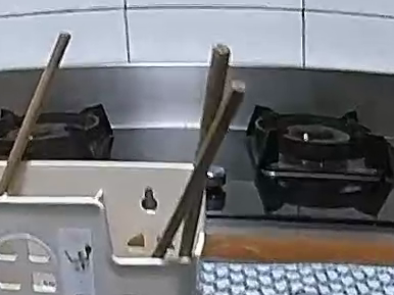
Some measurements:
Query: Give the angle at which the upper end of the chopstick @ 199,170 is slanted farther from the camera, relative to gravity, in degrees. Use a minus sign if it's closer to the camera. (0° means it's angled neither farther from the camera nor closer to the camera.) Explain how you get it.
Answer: Ends: upper 239,82; lower 159,259
Axis, lower to upper (right, down, forward): [0.30, -0.69, -0.66]
Up: [-0.03, -0.97, -0.26]
Result: -29
